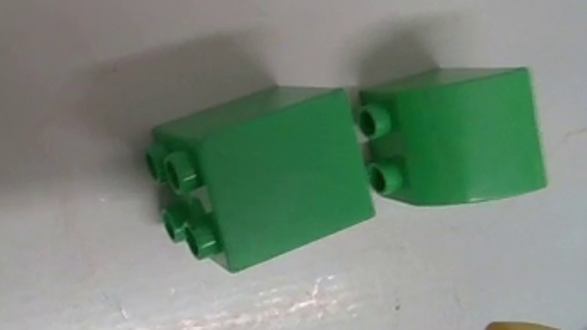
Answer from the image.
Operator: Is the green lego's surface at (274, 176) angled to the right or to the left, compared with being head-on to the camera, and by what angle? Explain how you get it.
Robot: Normal (right, down, forward): x=0.47, y=0.15, z=-0.87
Result: 27° right
